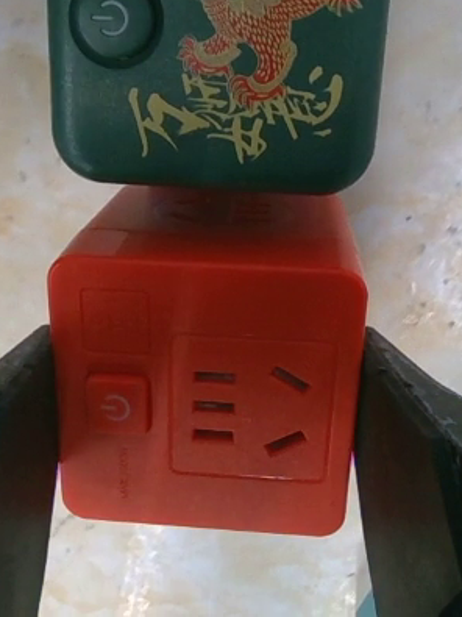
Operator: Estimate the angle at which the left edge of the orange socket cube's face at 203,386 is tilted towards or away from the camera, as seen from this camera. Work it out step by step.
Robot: Normal (right, down, forward): (-0.05, 0.36, -0.93)
Result: 6 degrees away
